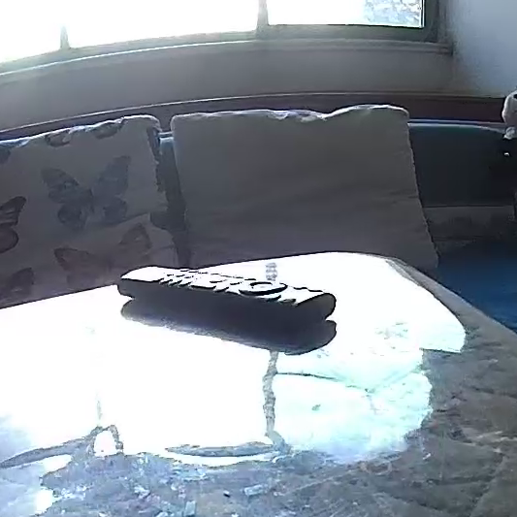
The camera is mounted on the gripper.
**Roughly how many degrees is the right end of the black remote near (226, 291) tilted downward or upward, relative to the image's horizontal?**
7° downward.

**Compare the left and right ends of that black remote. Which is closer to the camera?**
The right end.

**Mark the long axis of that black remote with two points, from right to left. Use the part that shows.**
(335, 307) and (117, 280)

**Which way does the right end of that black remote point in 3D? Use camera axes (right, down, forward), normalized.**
(0.76, 0.08, -0.65)

